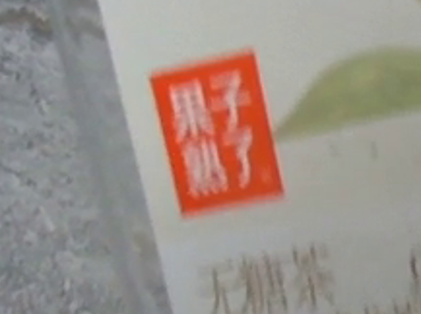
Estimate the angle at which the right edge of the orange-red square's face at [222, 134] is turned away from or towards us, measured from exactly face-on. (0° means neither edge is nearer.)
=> 35° towards
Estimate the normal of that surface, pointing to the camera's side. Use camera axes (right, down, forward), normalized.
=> x=-0.58, y=-0.04, z=-0.82
